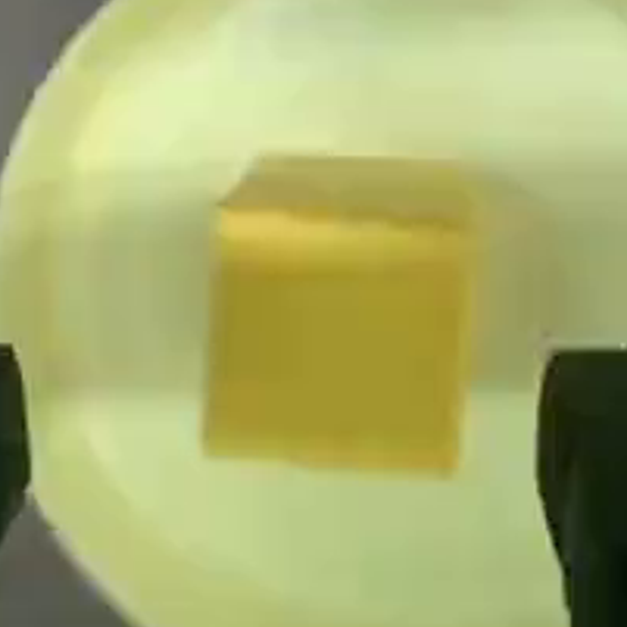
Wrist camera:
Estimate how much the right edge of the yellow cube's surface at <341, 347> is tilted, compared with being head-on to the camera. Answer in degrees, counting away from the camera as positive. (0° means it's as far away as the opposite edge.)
-5
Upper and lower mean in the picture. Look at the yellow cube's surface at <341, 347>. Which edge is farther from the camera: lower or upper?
lower
